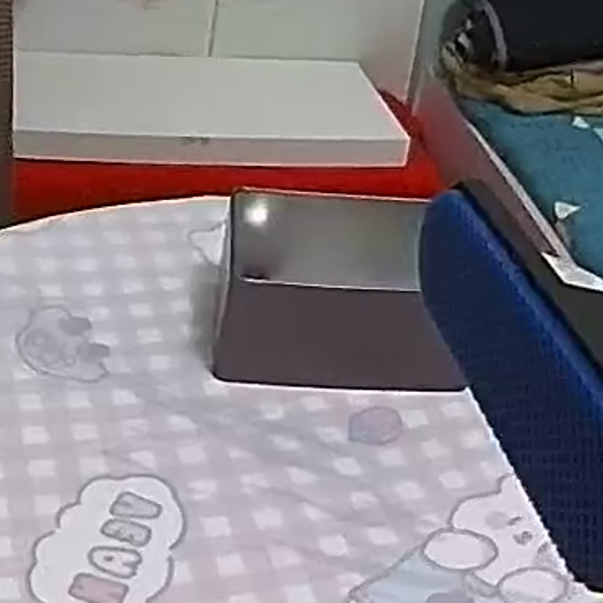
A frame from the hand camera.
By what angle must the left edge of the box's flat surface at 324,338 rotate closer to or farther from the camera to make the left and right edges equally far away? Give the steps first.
Normal (right, down, forward): x=0.06, y=0.59, z=-0.81
Result: turn it 6 degrees farther from the camera
